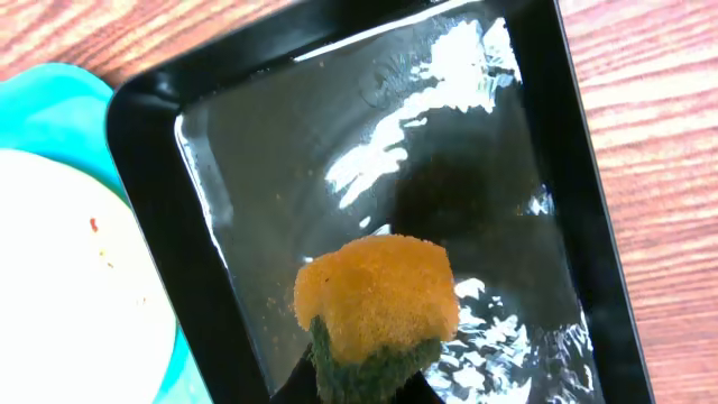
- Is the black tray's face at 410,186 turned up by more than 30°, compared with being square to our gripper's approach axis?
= nope
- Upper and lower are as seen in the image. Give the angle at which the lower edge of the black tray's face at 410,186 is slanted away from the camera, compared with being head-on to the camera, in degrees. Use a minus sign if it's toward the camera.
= 8
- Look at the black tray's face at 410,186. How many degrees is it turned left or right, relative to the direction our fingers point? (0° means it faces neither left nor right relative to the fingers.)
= 11° left
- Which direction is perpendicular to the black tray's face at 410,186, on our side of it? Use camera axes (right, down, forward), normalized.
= [-0.18, 0.18, -0.97]
